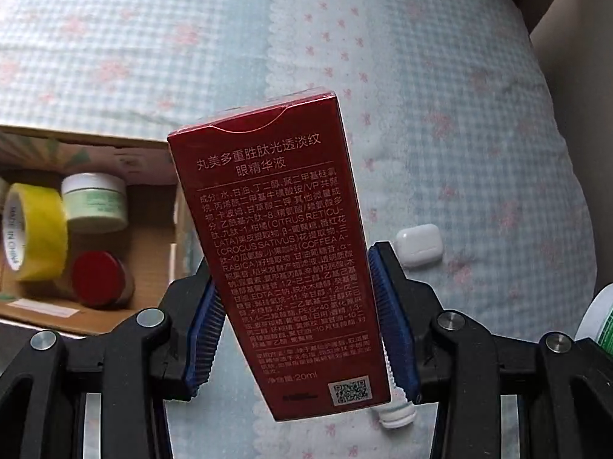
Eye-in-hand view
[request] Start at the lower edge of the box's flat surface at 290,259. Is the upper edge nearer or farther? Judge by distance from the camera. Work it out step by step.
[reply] Normal (right, down, forward): x=0.05, y=0.36, z=-0.93
Result: nearer
